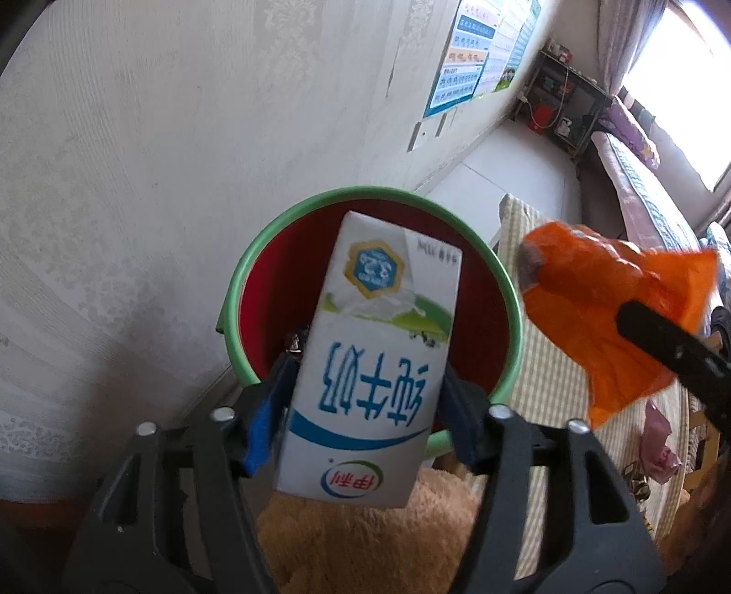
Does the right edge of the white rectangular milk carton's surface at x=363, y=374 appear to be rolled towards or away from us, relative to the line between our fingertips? away
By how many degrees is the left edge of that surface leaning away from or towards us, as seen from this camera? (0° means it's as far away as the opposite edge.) towards by 11°
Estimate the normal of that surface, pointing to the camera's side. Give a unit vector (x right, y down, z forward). (0.20, -0.24, -0.95)
